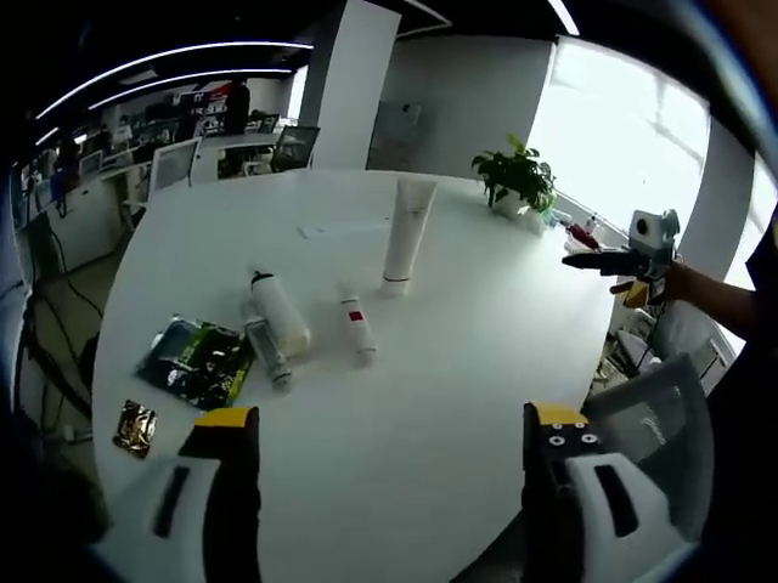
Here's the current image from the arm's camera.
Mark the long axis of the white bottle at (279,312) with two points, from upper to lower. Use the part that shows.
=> (257,270) and (303,352)
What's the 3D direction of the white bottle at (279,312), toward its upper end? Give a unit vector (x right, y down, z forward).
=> [-0.63, -0.59, 0.50]
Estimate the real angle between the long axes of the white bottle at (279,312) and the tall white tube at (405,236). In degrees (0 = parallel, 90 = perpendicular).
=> 85°.
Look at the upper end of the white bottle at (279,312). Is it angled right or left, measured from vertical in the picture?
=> Left.
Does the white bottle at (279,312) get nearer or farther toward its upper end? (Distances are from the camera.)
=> Farther.
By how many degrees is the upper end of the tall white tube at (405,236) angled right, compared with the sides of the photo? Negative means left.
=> 13
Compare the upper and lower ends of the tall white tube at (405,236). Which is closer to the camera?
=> The upper end.
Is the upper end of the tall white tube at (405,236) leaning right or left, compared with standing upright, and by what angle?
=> Left by 1°.
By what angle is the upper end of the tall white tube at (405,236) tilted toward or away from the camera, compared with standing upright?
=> Away from the camera by 2°.
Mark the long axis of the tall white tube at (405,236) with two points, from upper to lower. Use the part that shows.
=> (418,178) and (392,295)
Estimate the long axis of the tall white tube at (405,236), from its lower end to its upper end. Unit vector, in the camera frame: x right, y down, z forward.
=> [0.17, -0.81, -0.57]
